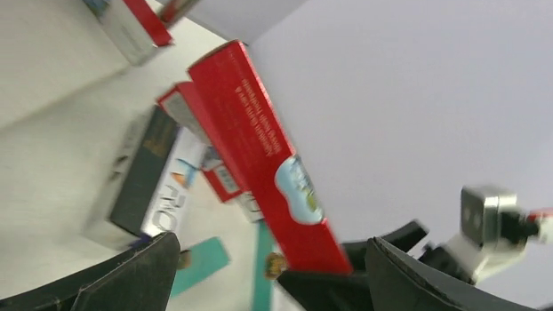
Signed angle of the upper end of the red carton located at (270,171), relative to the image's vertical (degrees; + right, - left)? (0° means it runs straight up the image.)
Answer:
-27
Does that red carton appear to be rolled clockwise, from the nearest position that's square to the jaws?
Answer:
no
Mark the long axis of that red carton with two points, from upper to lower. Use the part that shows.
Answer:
(210,52) and (326,284)
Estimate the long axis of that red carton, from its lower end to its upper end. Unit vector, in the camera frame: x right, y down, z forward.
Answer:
(-0.45, -0.89, 0.02)
